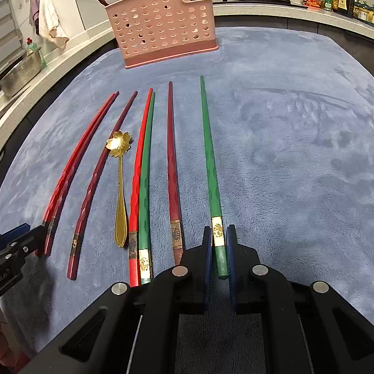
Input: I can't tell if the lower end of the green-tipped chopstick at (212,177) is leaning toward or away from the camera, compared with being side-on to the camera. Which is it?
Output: Toward the camera.
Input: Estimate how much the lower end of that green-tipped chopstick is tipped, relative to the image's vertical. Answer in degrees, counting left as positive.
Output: -6
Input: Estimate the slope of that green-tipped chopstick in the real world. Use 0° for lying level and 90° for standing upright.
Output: 1 degree.
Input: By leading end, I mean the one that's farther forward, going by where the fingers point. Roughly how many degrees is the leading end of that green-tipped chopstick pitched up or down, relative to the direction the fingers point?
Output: 42 degrees up.
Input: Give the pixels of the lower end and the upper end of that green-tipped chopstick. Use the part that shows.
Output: (223,279) and (201,75)
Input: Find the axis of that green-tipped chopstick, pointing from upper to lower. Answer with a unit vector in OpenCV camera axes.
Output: x=0.02, y=0.84, z=-0.54
